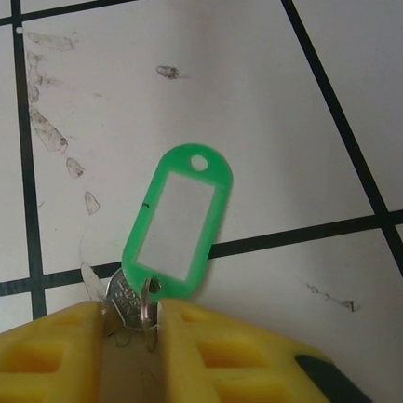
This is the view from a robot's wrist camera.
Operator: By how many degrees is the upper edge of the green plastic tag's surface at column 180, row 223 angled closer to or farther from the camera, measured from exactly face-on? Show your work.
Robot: Normal (right, down, forward): (0.13, -0.33, -0.94)
Result: 16 degrees farther
